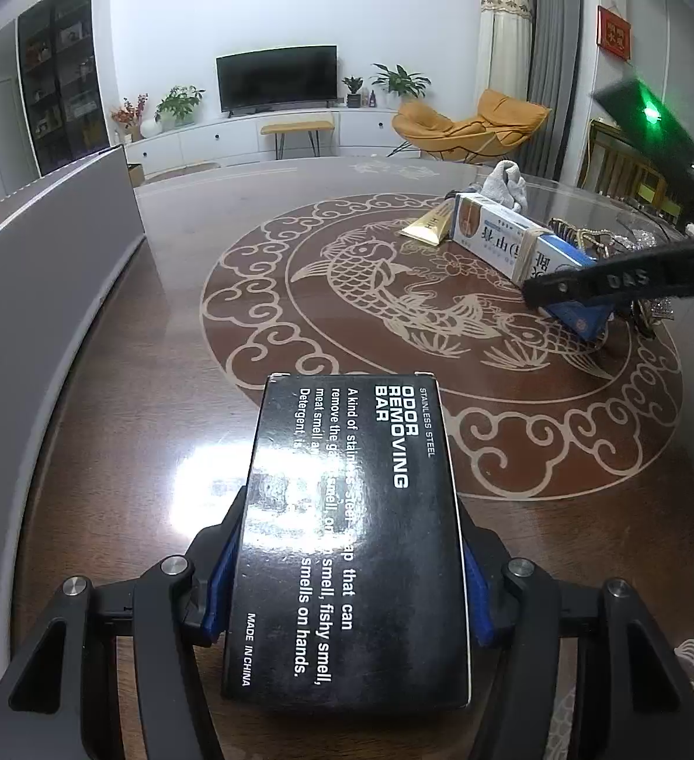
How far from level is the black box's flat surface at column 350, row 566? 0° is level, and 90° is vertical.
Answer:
0 degrees
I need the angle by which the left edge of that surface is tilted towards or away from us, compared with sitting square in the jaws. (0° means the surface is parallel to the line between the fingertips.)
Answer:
1 degree away from us
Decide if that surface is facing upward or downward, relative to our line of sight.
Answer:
Upward
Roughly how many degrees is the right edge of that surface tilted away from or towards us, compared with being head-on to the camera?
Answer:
0 degrees
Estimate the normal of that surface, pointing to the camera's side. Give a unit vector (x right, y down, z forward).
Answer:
[0.00, -0.67, -0.74]
